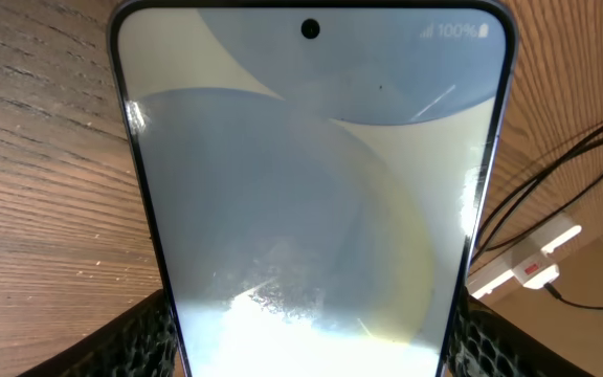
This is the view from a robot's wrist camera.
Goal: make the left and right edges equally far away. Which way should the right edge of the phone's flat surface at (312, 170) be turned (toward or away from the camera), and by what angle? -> turn it away from the camera by 3 degrees
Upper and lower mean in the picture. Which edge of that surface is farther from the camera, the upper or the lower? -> lower
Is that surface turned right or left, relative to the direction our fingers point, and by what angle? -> left by 1 degree
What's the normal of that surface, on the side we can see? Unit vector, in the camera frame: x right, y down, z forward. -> [-0.07, 0.41, -0.91]
